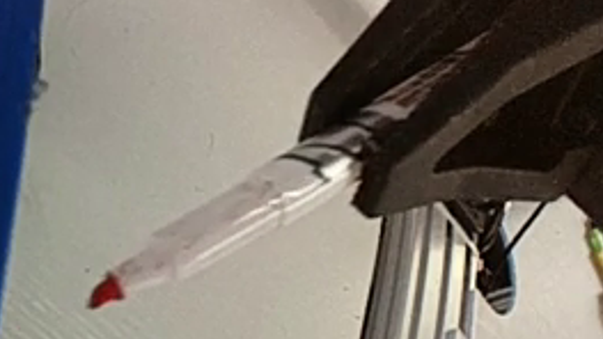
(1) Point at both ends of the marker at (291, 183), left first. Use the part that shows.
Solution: (92, 313) and (484, 43)
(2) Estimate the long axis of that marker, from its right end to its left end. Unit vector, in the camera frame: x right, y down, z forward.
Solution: x=-0.69, y=0.45, z=-0.57
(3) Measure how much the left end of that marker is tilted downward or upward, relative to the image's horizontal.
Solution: 35 degrees downward
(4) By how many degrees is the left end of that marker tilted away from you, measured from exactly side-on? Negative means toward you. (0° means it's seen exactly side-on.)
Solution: -37
